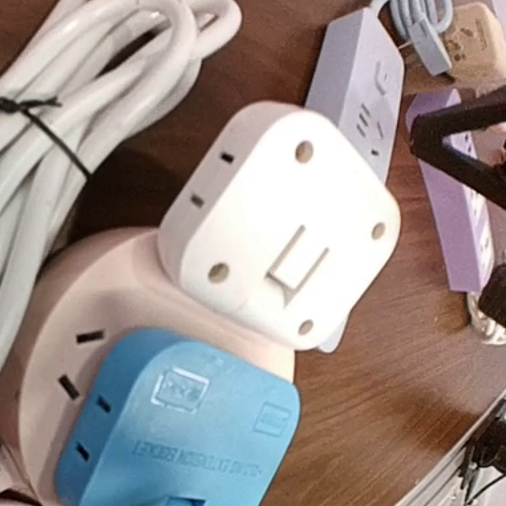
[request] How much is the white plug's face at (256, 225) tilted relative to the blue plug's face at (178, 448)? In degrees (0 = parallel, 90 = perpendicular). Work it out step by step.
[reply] Normal (right, down, forward): (0.50, 0.43, -0.75)
Other normal: (0.70, 0.06, -0.71)
Result: 24°
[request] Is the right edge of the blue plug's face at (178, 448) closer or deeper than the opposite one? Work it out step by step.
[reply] Normal (right, down, forward): (0.70, 0.06, -0.71)
Result: Deeper
